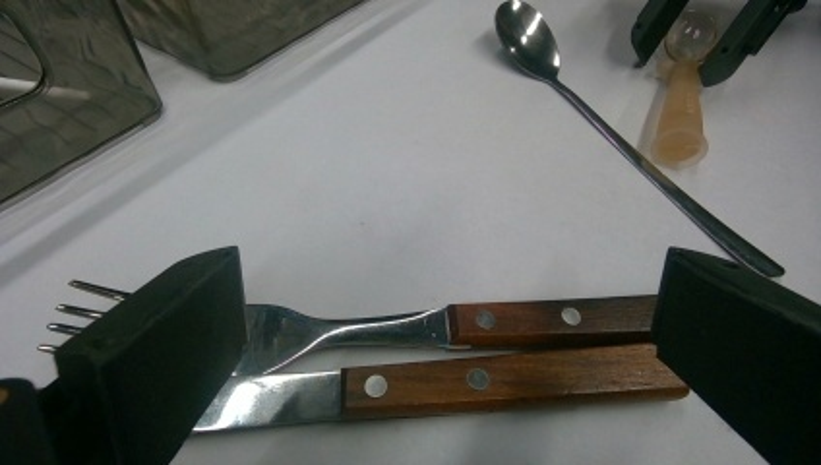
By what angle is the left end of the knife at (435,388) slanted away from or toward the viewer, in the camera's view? 7° toward
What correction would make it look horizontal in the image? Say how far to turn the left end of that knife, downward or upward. Turn it 5° up
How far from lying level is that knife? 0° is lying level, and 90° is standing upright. 3°
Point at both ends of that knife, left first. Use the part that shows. (196,409) and (681,364)
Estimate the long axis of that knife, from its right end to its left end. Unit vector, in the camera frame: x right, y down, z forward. [-1.00, 0.07, -0.06]
